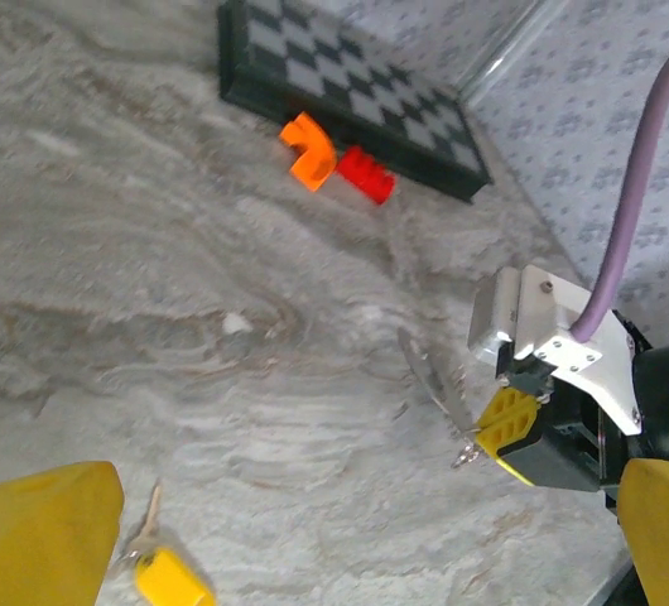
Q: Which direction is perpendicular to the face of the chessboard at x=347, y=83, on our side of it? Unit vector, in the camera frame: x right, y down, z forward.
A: (0.52, -0.51, -0.68)
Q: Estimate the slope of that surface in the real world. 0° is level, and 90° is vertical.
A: 0°
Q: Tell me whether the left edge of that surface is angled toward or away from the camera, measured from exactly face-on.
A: toward
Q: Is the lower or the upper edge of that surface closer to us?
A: lower
